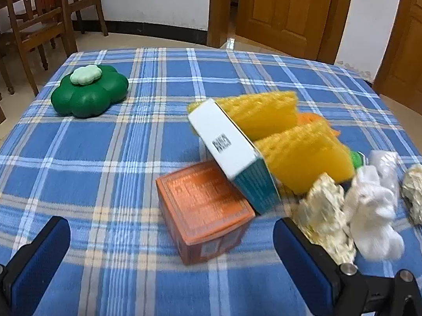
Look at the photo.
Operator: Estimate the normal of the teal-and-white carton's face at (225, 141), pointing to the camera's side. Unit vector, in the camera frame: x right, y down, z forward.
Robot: x=-0.40, y=-0.41, z=-0.82
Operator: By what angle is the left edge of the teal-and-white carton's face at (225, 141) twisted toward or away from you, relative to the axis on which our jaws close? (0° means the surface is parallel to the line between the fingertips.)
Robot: away from me by 32 deg
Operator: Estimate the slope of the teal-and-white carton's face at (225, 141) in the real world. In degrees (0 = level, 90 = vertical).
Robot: 33 deg
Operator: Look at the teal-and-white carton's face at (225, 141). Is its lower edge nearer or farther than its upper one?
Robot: nearer
